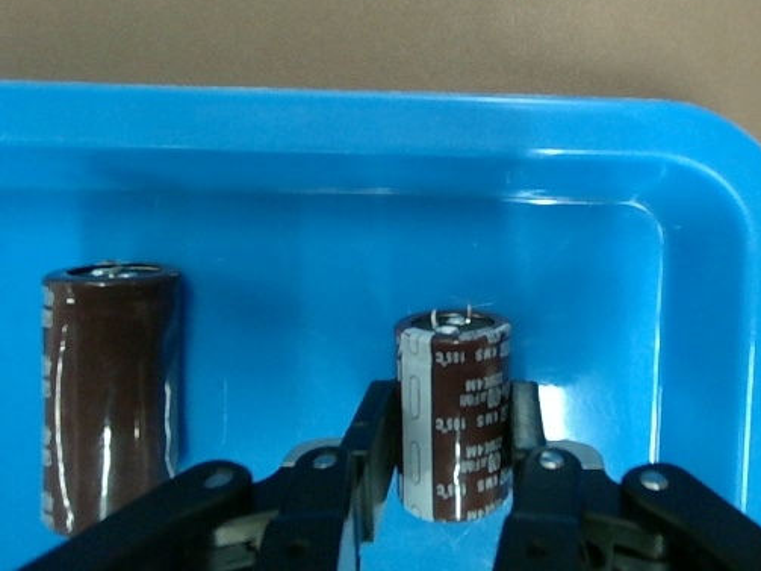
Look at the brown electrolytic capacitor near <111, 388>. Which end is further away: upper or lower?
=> Lower.
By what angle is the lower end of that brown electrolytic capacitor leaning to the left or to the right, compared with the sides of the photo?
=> 1° left.
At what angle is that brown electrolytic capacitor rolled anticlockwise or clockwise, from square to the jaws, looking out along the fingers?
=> 3° clockwise.
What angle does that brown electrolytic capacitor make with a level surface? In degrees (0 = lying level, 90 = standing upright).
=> 0°.
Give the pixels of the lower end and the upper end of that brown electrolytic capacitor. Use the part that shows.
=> <109, 525> and <112, 262>
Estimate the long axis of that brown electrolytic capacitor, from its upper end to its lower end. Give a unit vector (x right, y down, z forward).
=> [-0.02, 0.99, 0.16]
